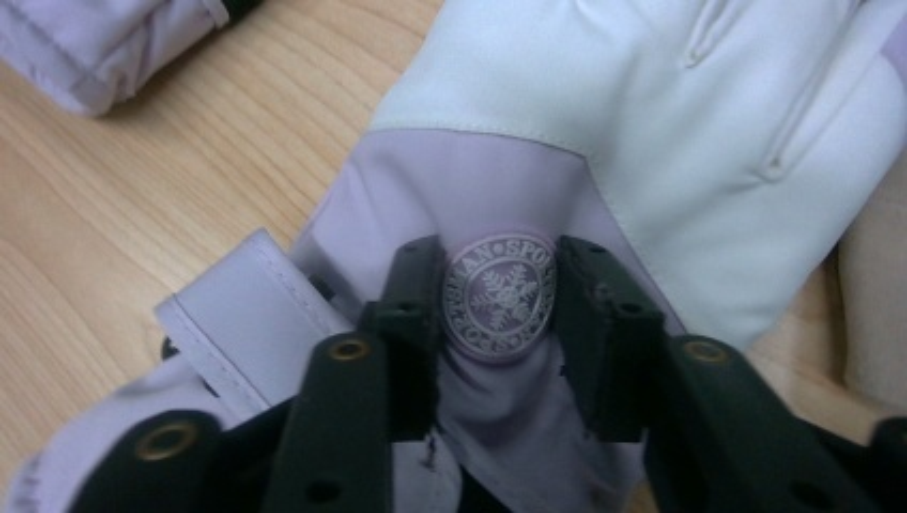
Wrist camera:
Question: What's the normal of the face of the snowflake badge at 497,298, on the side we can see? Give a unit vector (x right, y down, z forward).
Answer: (0.10, -0.03, -0.99)

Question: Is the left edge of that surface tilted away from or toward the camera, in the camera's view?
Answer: Toward the camera.

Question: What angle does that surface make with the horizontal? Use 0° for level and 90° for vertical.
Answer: 19 degrees.

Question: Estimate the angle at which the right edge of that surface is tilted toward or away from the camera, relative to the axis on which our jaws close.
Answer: Away from the camera by 5 degrees.

